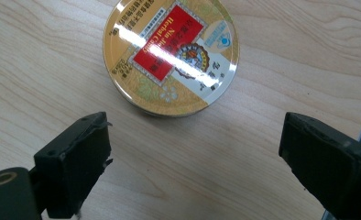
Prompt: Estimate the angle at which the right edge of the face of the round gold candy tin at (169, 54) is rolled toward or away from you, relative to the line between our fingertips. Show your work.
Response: Normal (right, down, forward): [0.11, -0.02, -0.99]
Line between the fingertips: [1.00, 0.01, 0.02]
Result: 5° away.

